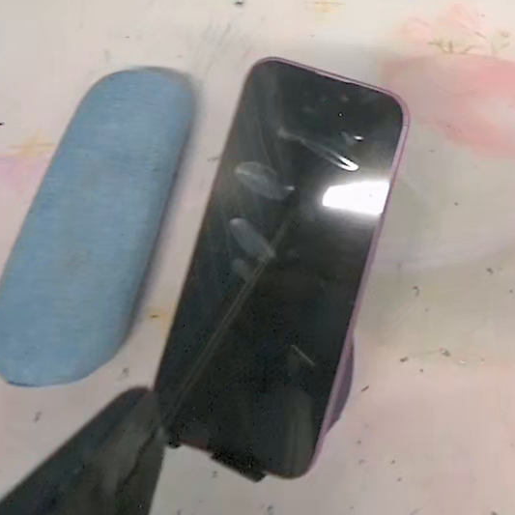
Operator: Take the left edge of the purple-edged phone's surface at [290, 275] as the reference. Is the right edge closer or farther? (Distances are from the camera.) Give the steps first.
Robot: Normal (right, down, forward): (-0.33, 0.15, -0.93)
Result: Closer.
